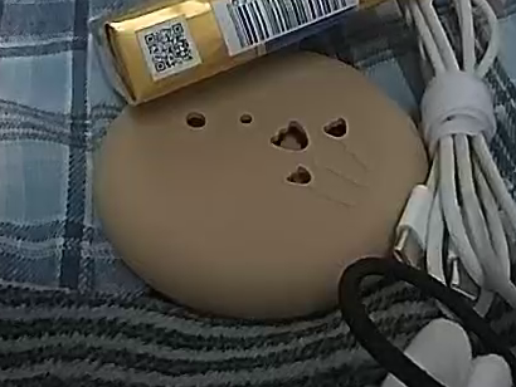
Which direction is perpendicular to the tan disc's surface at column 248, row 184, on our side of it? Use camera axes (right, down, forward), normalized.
[-0.02, -0.57, -0.82]
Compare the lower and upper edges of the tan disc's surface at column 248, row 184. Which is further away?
Upper.
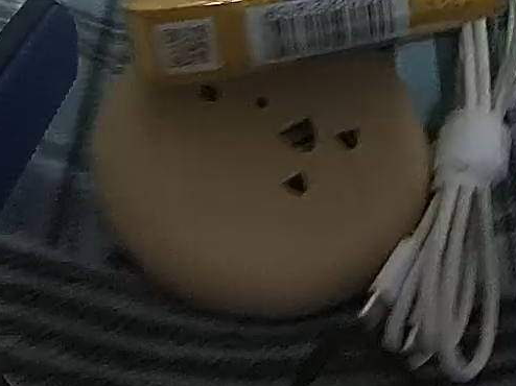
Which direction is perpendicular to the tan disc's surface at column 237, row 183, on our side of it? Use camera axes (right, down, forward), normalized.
[0.05, -0.17, -0.98]
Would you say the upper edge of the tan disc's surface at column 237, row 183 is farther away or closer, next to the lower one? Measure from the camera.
Farther away.
